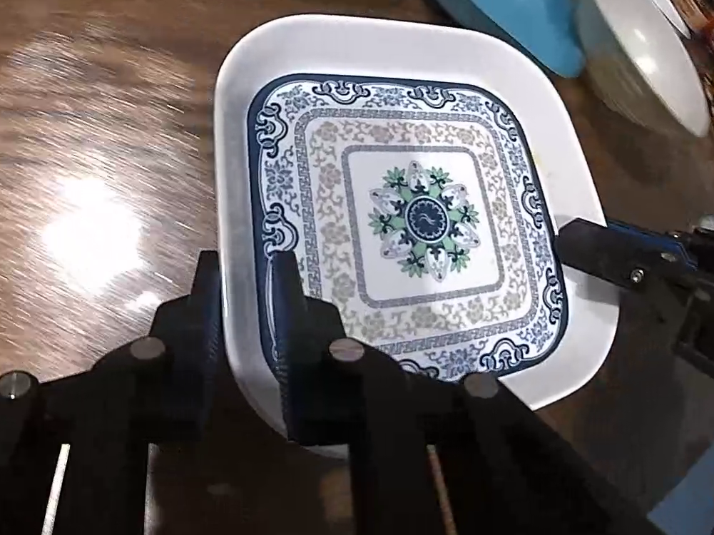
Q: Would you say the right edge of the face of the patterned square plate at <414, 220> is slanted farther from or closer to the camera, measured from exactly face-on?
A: Farther.
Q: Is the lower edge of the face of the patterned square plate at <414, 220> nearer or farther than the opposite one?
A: Nearer.
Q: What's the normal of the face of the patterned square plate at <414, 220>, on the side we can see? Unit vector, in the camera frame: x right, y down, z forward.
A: x=0.32, y=-0.17, z=-0.93
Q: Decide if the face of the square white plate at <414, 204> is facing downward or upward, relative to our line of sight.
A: Up.
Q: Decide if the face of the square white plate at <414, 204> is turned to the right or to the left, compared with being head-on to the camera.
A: Right.
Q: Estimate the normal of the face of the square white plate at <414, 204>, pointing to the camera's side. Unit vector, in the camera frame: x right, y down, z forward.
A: x=0.32, y=-0.17, z=-0.93
